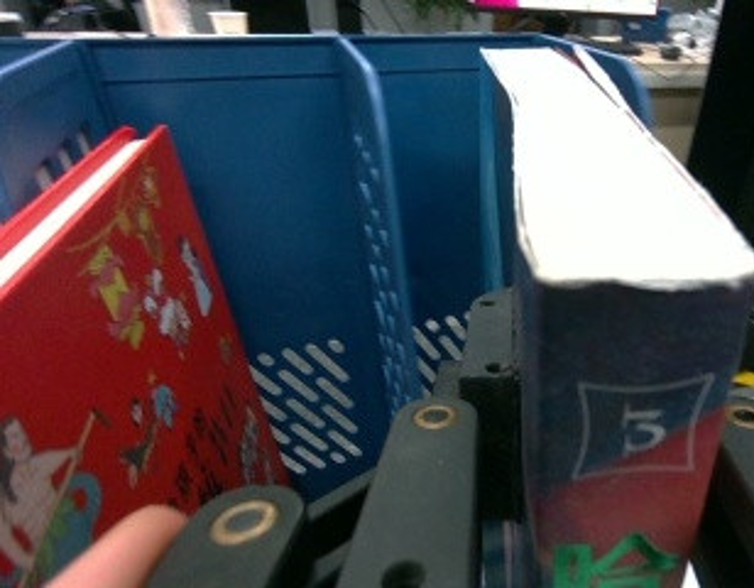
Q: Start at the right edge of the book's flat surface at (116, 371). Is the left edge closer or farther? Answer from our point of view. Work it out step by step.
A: Normal (right, down, forward): [0.99, -0.16, -0.01]
Result: Closer
